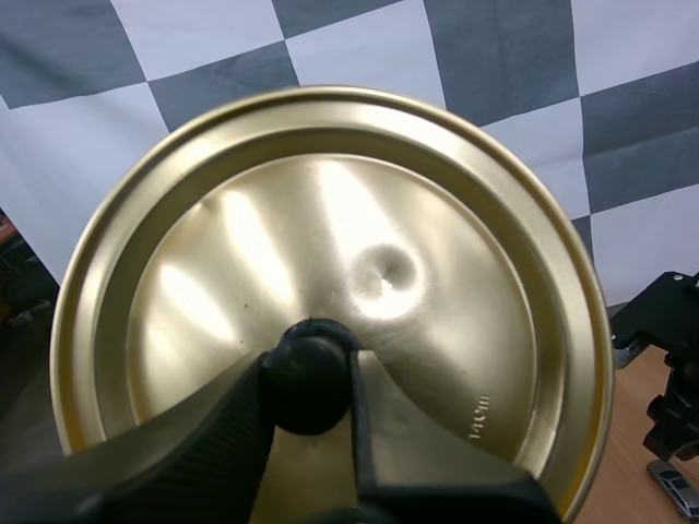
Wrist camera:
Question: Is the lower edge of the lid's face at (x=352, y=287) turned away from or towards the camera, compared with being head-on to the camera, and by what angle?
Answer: 0 degrees

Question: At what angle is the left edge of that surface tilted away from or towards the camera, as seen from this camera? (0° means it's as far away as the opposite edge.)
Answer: Away by 4 degrees

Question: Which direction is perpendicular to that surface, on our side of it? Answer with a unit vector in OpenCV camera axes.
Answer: x=-0.08, y=-0.06, z=-1.00

